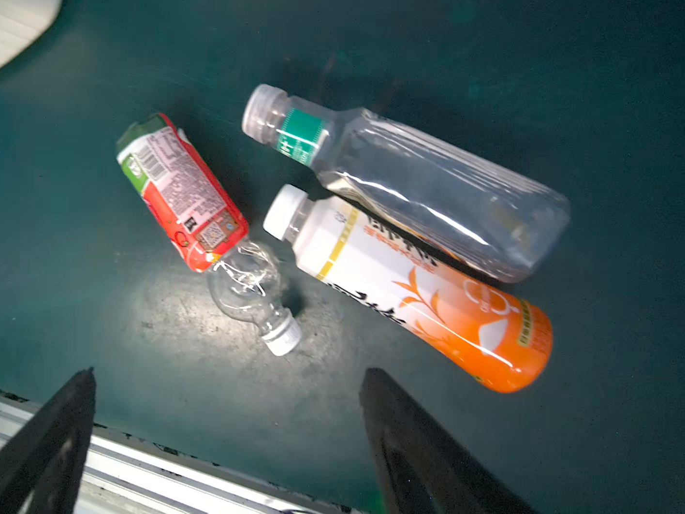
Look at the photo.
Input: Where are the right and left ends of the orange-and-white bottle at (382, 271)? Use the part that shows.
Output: (541, 372) and (273, 201)
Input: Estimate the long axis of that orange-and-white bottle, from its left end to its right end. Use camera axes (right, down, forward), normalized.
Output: [0.84, 0.53, 0.12]
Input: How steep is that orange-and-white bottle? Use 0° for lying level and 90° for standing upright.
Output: 3°.
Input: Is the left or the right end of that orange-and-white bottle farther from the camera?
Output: Right.
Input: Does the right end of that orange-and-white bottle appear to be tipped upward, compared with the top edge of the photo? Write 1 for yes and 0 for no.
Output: 0
